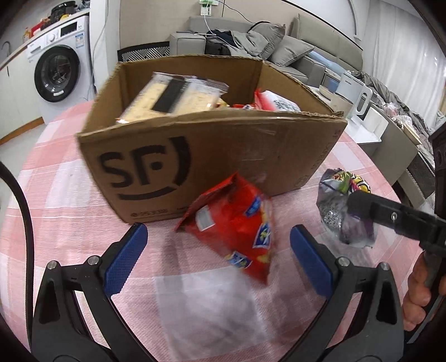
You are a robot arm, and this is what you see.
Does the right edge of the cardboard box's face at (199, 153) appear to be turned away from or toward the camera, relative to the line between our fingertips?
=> Away from the camera.
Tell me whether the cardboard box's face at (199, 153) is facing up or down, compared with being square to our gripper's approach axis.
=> Down.
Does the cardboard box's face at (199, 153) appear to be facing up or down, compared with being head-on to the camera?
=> Down.
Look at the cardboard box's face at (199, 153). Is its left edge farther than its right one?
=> Nope.
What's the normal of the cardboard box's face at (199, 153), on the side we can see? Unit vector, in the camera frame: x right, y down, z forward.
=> [0.32, 0.77, -0.55]
